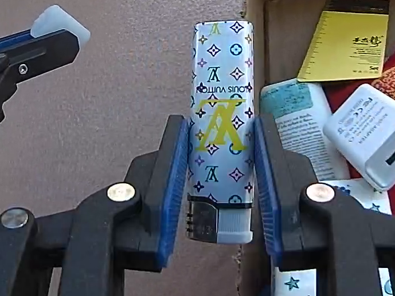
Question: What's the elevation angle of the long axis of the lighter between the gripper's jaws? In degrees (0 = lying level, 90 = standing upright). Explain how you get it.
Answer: Ends: lower x=217, y=243; upper x=226, y=19
Axis, upper to lower (right, down, forward): (-0.06, 0.99, -0.11)
Up: (-0.26, -0.25, -0.93)
Result: 8 degrees

